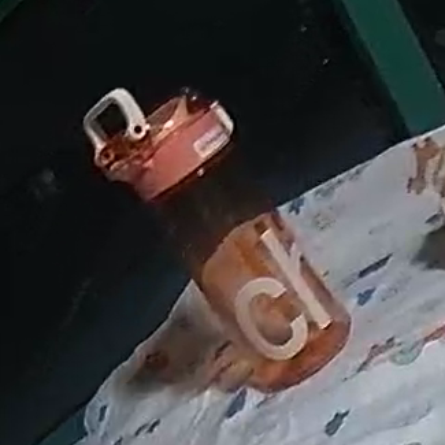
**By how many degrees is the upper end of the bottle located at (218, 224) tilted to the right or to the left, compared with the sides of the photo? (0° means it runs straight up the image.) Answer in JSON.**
{"direction": "left", "degrees": 33}

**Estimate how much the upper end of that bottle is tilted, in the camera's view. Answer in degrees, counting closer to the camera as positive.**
6

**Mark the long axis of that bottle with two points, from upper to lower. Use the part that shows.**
(127, 78) and (318, 371)

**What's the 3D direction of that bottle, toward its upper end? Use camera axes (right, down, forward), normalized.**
(-0.57, -0.82, -0.10)

